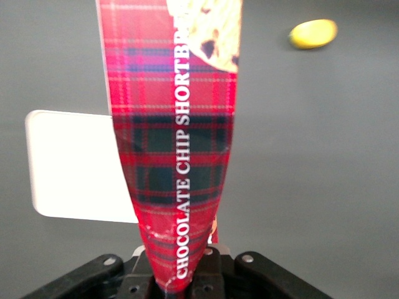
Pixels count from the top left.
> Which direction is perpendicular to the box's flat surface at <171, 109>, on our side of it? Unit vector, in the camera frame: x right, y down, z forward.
[0.05, 0.26, -0.97]
